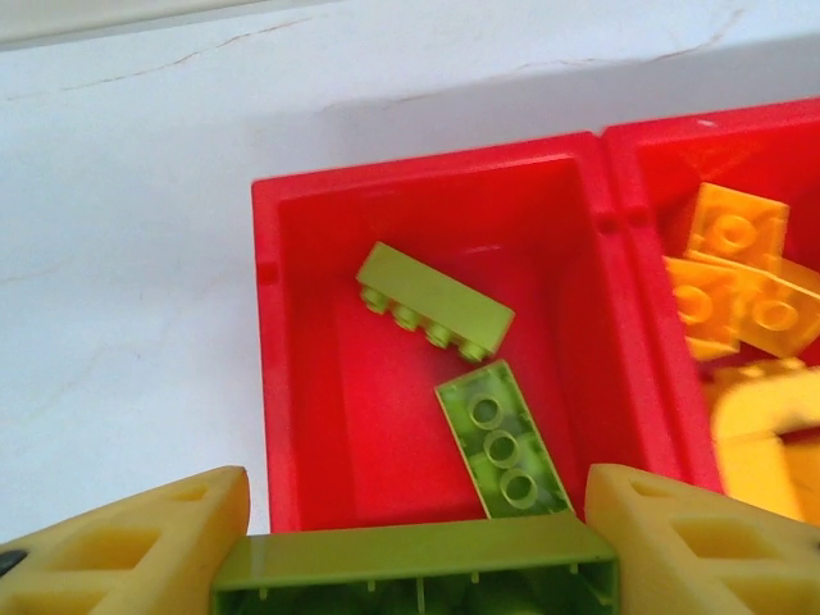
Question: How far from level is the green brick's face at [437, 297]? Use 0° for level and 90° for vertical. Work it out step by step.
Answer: Normal (right, down, forward): x=-0.07, y=-0.18, z=-0.98
Up: x=-0.06, y=-0.22, z=-0.97
Result: 3°

